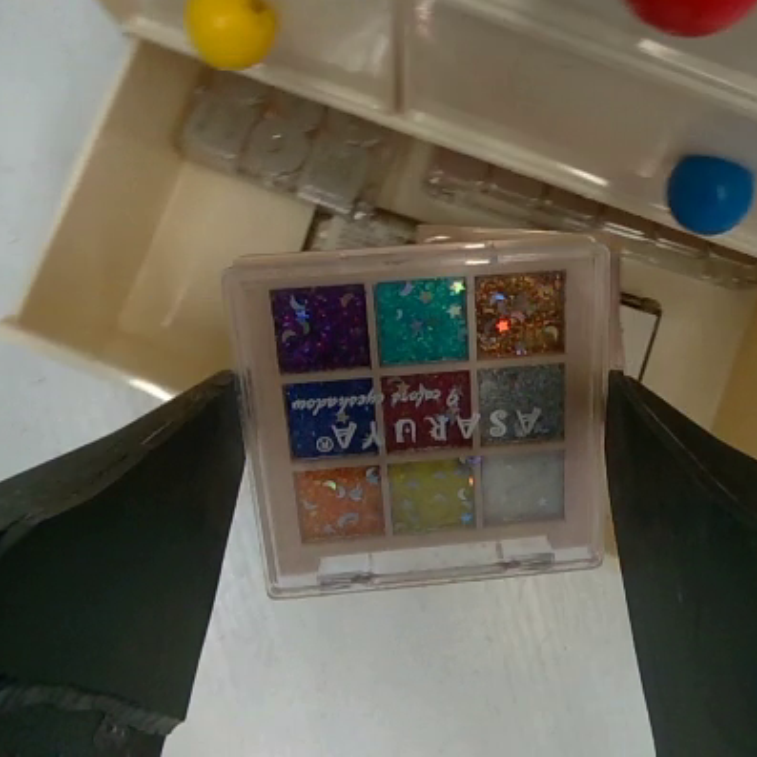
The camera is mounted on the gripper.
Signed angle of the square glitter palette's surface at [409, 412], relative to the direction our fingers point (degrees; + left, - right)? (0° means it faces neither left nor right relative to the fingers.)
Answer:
-5
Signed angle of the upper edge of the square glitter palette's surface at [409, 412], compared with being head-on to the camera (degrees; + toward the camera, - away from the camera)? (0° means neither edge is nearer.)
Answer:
21
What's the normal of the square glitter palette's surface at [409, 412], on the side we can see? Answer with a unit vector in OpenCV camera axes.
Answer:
x=-0.03, y=0.32, z=-0.95
